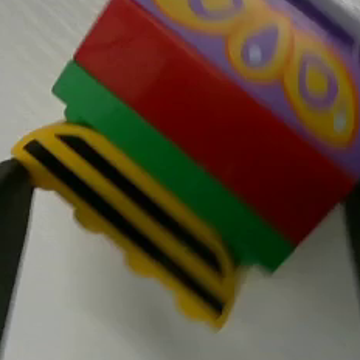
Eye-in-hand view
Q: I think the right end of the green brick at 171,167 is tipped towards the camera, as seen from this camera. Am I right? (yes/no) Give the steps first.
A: Ends: right 282,262; left 61,72
Axis, left to right (right, down, forward): [0.76, 0.64, -0.11]
Result: yes
